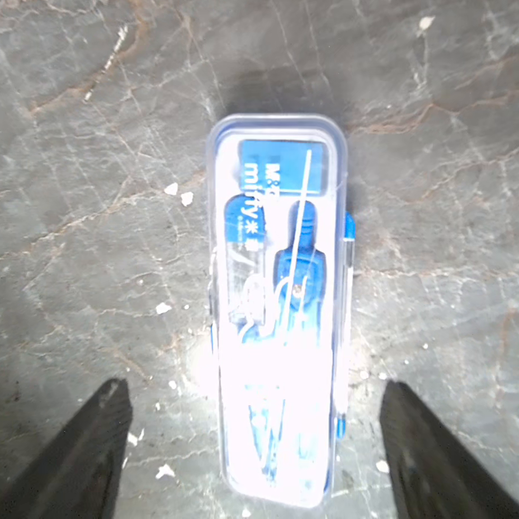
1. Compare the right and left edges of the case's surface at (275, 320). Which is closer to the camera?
right
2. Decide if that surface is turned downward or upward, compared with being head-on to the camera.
down
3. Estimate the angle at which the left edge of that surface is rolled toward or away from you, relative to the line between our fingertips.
11 degrees away
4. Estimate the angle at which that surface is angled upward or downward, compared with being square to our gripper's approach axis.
12 degrees up
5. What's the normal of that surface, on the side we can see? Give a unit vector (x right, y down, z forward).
x=-0.20, y=0.42, z=-0.89
